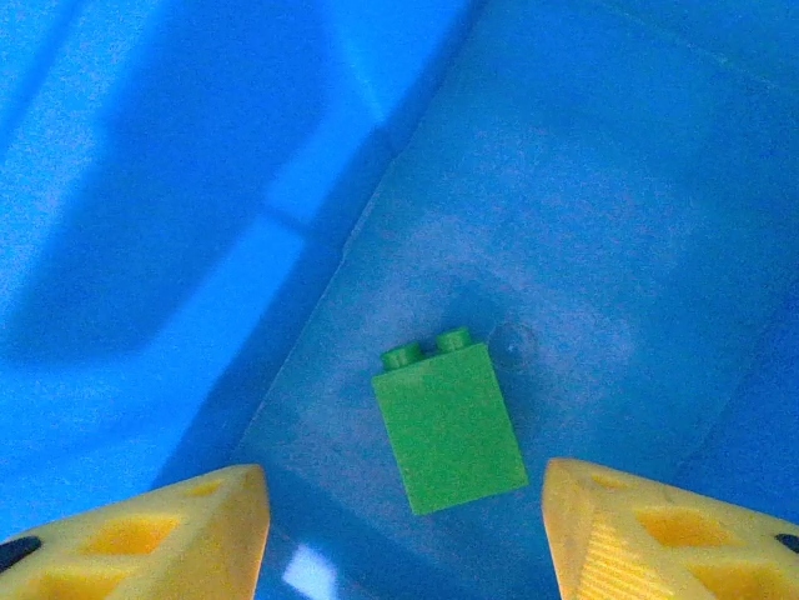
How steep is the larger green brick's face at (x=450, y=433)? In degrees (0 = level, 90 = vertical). 5°
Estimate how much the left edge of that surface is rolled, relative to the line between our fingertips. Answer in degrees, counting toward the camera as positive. -2
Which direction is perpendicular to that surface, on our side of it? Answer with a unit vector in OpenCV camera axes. x=-0.04, y=-0.01, z=-1.00
